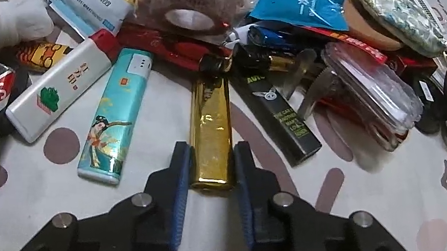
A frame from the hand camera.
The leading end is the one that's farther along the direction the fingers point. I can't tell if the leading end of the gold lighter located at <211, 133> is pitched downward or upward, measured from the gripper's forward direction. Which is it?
upward
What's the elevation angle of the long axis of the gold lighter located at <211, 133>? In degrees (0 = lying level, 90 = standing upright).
3 degrees
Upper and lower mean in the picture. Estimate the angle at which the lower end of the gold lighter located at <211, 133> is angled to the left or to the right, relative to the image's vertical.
2 degrees to the right
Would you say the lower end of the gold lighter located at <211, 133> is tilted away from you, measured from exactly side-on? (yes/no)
no
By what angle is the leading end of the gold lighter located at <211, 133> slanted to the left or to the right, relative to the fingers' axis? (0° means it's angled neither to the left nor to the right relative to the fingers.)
1 degree to the left
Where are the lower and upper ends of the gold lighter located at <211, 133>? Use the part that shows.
<212, 190> and <209, 77>
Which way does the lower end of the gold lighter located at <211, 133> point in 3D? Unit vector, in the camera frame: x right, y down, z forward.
x=0.05, y=0.86, z=-0.51
